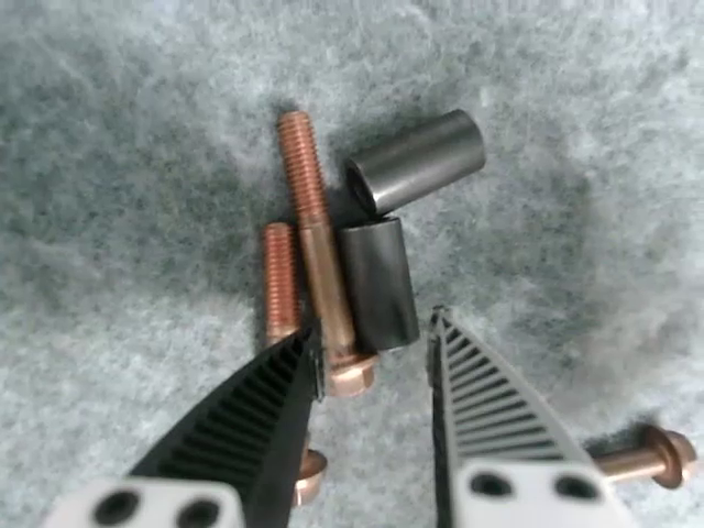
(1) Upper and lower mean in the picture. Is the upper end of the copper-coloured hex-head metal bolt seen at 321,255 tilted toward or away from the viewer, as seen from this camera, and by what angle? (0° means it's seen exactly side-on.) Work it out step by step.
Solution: Ends: upper 290,112; lower 351,395
Axis, lower to upper (right, down, forward): [-0.21, -0.98, -0.06]
Result: Toward by 2°
